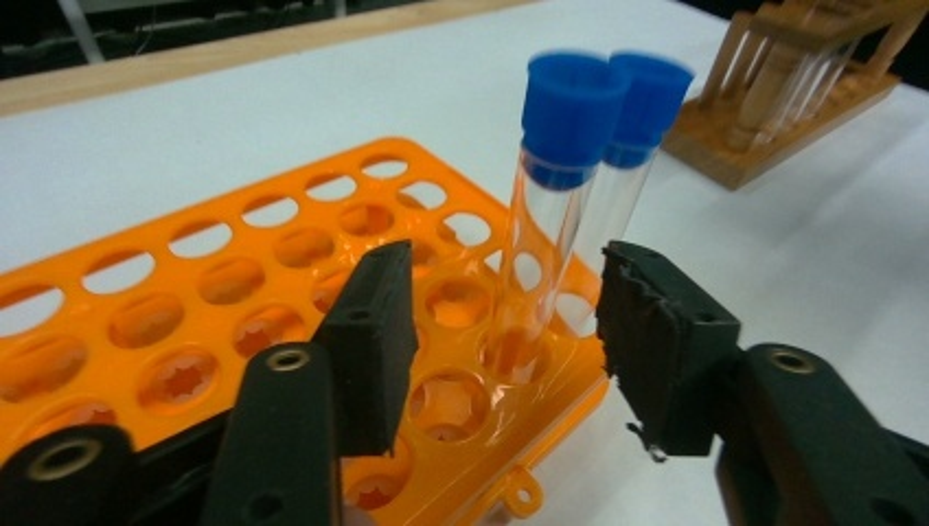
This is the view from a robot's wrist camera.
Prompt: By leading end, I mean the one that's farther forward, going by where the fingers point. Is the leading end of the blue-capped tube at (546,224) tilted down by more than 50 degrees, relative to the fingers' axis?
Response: yep

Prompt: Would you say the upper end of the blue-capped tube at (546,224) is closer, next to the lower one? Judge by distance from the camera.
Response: yep

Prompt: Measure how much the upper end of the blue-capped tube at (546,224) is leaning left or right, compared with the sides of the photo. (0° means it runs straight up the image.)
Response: 13 degrees right

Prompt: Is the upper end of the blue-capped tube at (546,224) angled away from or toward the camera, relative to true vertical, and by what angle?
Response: 0 degrees

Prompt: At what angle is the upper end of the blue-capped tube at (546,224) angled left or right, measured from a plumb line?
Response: 2 degrees left

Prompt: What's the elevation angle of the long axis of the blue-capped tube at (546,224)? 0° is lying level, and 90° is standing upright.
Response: 88 degrees

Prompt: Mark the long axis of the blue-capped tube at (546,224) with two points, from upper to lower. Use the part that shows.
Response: (585,54) and (509,381)

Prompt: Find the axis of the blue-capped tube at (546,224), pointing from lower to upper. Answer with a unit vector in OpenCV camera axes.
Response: [0.05, -0.70, -0.72]

